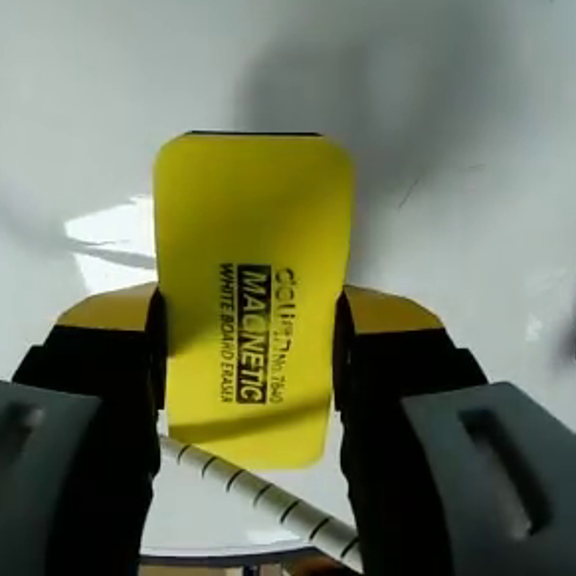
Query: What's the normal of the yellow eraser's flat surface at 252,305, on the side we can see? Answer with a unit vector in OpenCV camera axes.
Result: (0.05, 0.35, -0.94)
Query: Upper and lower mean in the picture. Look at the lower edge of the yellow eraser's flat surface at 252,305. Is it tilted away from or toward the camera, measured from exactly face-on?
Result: away
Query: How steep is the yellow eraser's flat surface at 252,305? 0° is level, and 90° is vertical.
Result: 6 degrees
